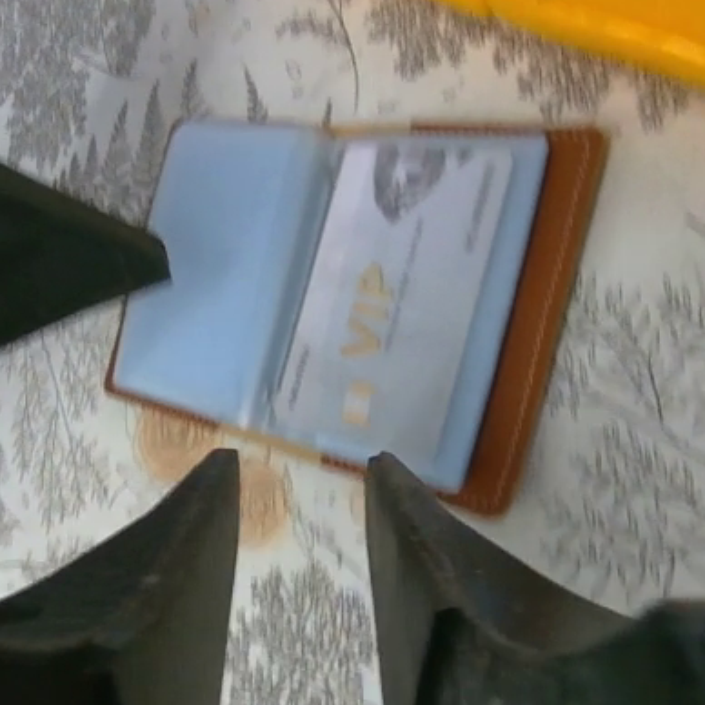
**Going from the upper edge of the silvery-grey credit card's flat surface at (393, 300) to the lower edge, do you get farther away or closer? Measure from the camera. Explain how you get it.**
Normal (right, down, forward): (-0.51, -0.18, -0.84)
Result: closer

